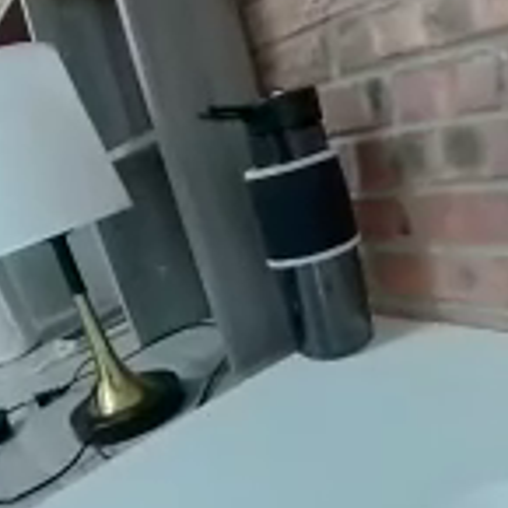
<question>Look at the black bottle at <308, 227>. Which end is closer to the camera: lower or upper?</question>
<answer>the upper end</answer>
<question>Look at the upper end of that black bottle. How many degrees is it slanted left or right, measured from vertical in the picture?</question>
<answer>left by 14°</answer>
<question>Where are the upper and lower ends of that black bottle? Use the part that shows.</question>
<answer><273, 92> and <340, 355></answer>
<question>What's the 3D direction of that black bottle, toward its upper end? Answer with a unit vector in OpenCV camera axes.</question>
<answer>x=-0.28, y=-0.95, z=-0.16</answer>
